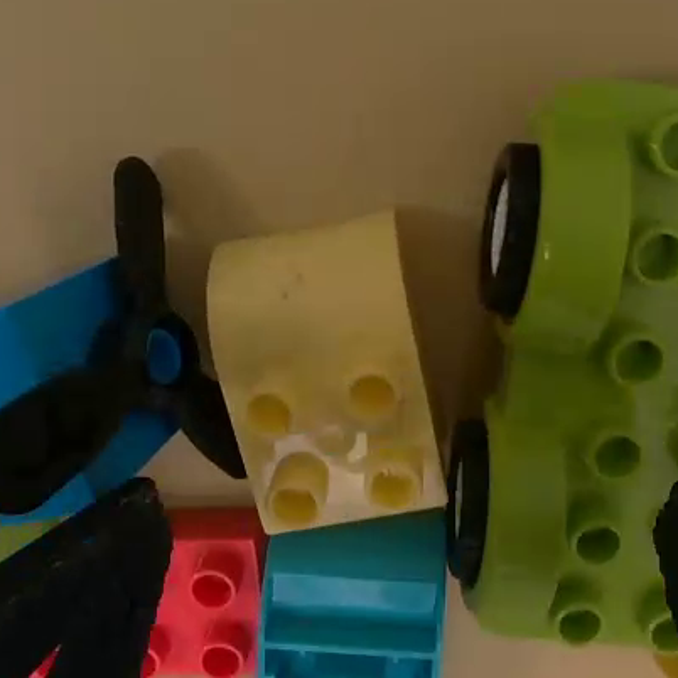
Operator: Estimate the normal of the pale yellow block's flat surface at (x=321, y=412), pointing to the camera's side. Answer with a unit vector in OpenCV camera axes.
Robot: x=-0.08, y=0.29, z=-0.95
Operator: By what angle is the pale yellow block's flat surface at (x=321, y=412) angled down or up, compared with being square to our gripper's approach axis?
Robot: Up by 15 degrees.
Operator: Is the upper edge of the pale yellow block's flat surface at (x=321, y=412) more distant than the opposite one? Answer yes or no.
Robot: No.
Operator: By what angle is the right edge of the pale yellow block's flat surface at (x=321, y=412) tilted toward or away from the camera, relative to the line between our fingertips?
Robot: Away by 1 degree.
